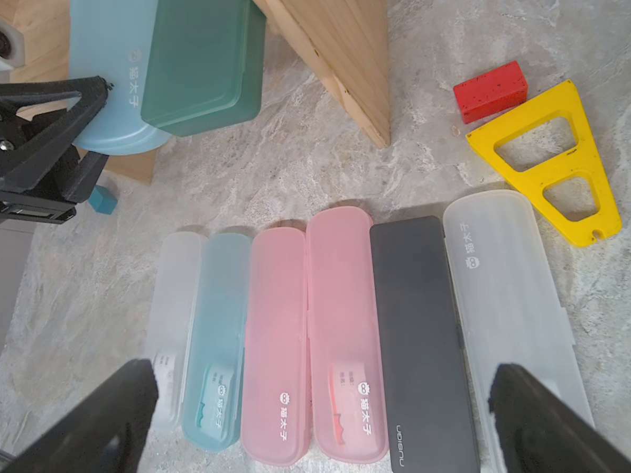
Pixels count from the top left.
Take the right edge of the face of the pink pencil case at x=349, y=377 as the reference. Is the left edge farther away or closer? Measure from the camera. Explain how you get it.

Normal (right, down, forward): [-0.54, -0.16, -0.83]
Result: Farther away

